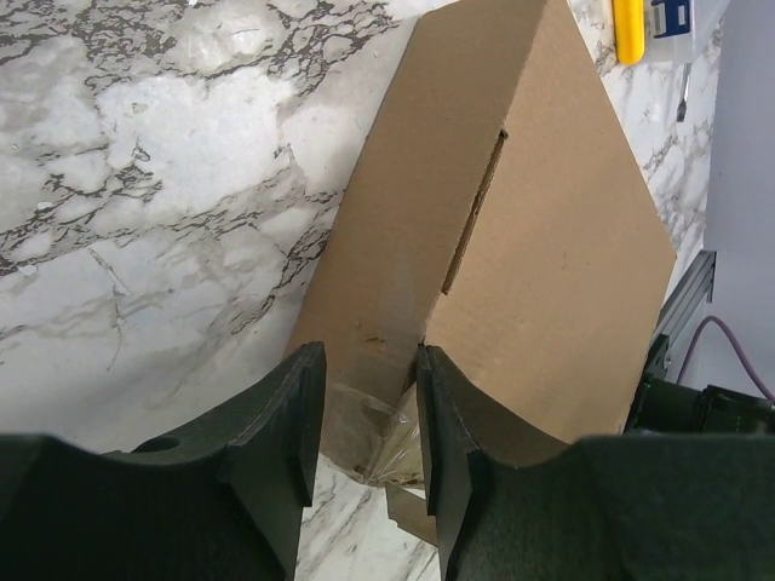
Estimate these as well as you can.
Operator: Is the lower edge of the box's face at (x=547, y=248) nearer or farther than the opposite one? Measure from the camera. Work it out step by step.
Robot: Normal (right, down, forward): [0.69, 0.20, -0.70]
Result: farther
